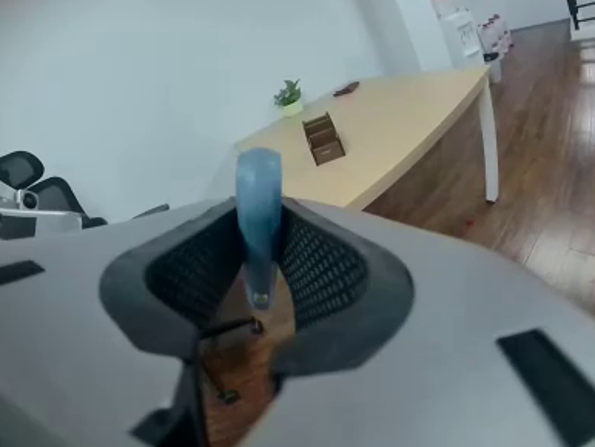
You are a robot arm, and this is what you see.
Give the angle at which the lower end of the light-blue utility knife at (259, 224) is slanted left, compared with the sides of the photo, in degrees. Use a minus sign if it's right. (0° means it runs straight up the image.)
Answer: 0
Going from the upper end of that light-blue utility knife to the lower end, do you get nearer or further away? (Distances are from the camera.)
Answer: further away
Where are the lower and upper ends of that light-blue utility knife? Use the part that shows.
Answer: (260, 309) and (259, 147)
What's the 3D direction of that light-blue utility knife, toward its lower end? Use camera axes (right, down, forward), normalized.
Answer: (-0.07, 0.73, 0.68)
